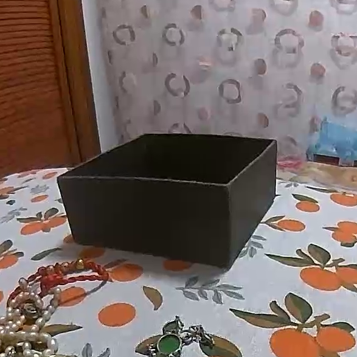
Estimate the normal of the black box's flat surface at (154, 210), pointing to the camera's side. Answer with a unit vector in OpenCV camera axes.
[-0.43, 0.34, -0.84]
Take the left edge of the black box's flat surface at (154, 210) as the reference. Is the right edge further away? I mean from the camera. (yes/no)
no
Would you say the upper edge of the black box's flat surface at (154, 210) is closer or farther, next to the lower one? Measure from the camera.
closer
